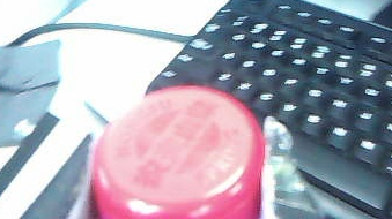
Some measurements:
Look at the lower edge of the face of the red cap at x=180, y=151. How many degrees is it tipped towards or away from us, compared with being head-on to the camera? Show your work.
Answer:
Normal (right, down, forward): (-0.04, -0.58, -0.82)
Result: 31° towards
